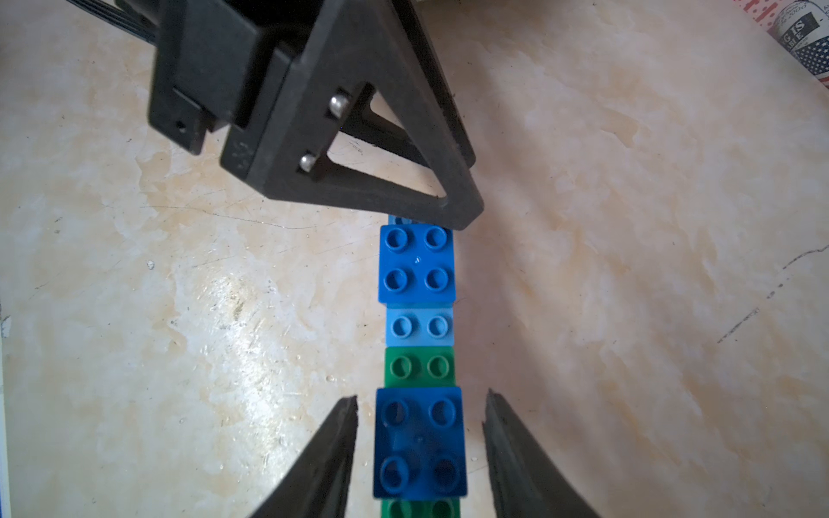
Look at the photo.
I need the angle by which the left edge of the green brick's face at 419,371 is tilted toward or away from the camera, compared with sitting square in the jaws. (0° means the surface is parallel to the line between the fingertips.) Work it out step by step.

Normal (right, down, forward): [-0.06, -0.43, -0.90]
Line between the fingertips: [1.00, 0.01, -0.02]
Result: 3° away from the camera.

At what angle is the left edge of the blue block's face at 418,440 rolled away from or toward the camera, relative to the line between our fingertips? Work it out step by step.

Normal (right, down, forward): [-0.03, -0.12, -0.99]
Line between the fingertips: [1.00, 0.01, -0.02]
Result: 1° away from the camera.

